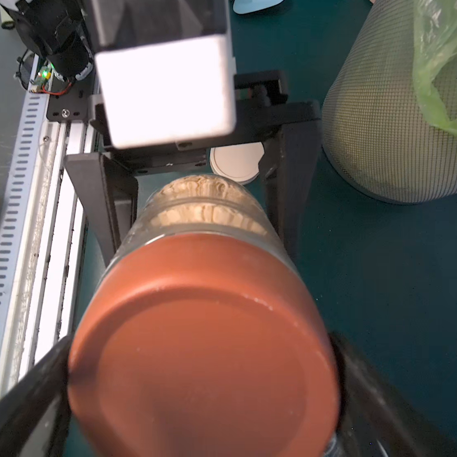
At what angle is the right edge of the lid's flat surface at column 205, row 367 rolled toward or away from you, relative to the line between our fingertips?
3 degrees toward me

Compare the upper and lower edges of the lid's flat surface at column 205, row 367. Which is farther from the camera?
the lower edge

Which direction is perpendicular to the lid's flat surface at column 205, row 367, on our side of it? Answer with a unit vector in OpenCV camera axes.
x=0.06, y=0.35, z=-0.94

